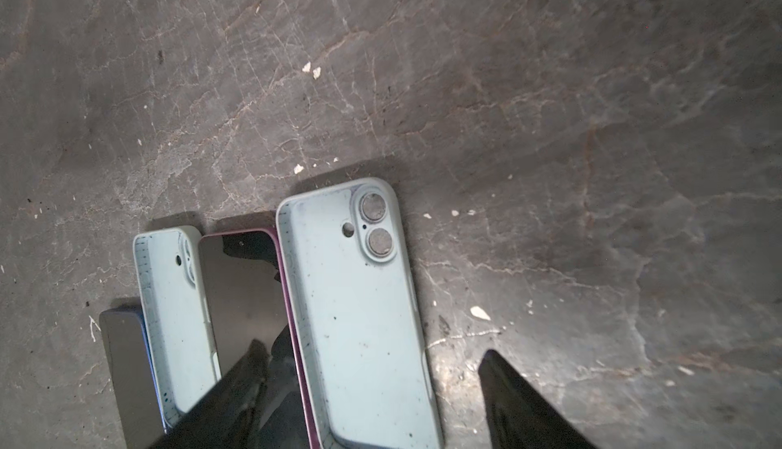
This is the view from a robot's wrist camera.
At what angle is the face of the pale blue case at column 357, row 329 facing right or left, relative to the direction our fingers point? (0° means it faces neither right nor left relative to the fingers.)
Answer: Left by 25 degrees.
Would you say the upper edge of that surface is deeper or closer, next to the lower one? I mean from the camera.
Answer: Closer.
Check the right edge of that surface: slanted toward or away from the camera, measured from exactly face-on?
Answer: Toward.
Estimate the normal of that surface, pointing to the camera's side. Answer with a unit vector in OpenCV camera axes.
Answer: (-0.34, 0.17, -0.93)
